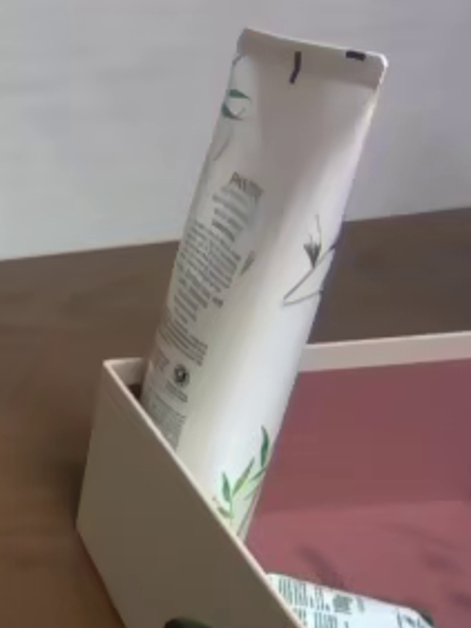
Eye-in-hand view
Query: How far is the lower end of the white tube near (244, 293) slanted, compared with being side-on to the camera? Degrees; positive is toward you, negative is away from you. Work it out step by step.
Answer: Ends: lower (188, 523); upper (308, 27)
Axis, upper to lower (right, down, forward): [-0.17, 0.96, 0.21]
Result: -12
